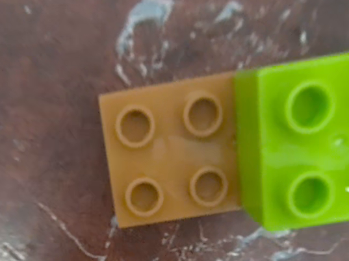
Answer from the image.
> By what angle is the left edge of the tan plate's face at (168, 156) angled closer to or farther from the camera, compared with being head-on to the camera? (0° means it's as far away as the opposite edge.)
Closer by 6 degrees
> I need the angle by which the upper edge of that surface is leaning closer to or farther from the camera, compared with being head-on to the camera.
Closer by 6 degrees
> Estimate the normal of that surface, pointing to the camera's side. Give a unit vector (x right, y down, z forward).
x=0.12, y=0.05, z=-0.99
